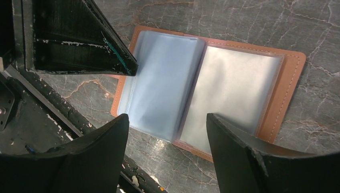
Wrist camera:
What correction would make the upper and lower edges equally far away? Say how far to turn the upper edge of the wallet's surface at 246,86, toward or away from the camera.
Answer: Turn it 4 degrees toward the camera.
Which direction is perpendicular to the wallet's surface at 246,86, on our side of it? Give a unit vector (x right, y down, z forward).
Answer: (-0.34, -0.02, -0.94)
